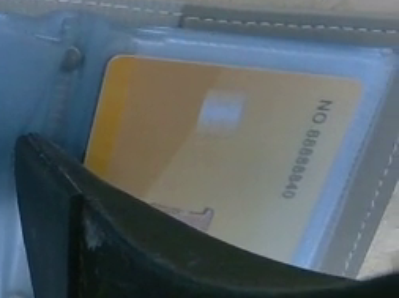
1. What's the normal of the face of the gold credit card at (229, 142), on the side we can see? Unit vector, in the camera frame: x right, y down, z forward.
x=0.30, y=0.52, z=-0.80
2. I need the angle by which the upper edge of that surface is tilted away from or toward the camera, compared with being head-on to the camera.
toward by 33 deg
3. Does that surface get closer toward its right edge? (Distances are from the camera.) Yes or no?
no
